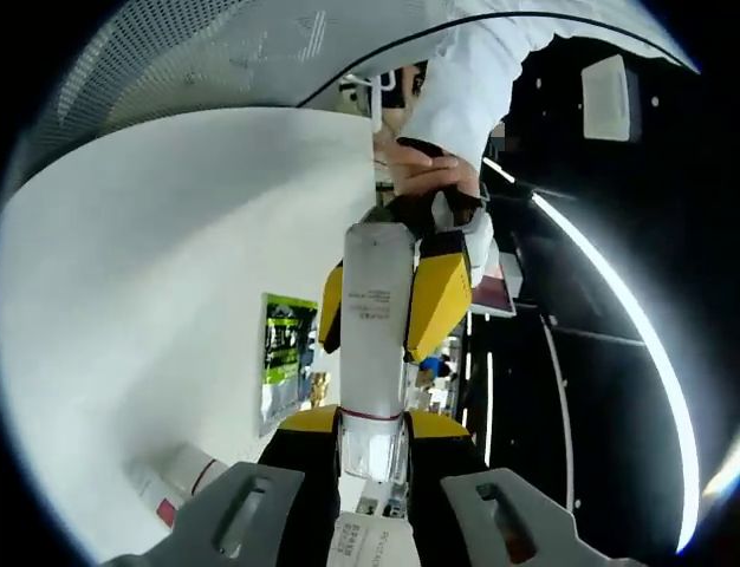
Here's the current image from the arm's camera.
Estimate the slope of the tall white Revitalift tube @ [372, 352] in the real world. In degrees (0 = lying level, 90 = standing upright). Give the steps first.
Ends: lower [367, 479]; upper [377, 222]
Axis, upper to lower (right, down, forward): (-0.04, 1.00, -0.06)
Up: (0.97, 0.09, -0.24)
Result: 4 degrees
